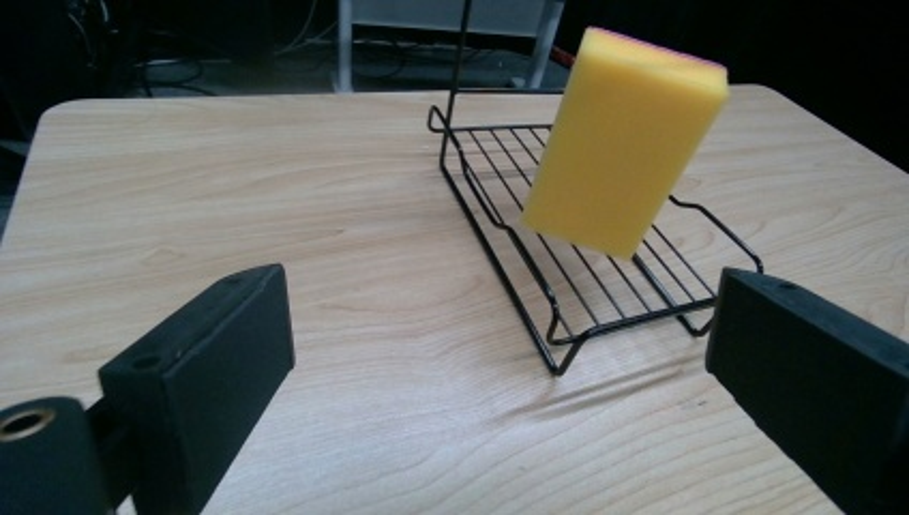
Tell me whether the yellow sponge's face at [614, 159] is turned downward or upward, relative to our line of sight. Down.
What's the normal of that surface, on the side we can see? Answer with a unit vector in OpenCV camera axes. (-0.24, 0.66, -0.71)
